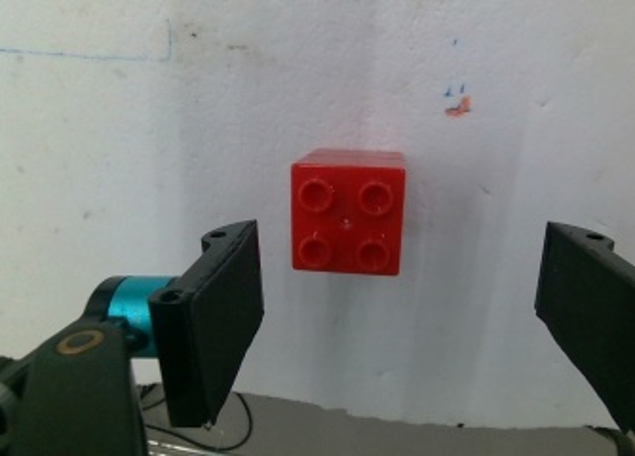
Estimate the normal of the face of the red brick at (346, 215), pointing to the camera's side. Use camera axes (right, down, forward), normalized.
x=-0.18, y=0.26, z=-0.95
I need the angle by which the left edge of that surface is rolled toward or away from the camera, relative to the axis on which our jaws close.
5 degrees away
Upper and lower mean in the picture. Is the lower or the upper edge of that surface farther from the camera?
Lower
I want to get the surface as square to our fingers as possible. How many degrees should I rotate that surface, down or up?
Turn it 3 degrees down
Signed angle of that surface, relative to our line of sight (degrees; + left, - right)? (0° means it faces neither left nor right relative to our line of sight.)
6
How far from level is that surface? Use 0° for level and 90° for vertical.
1 degree
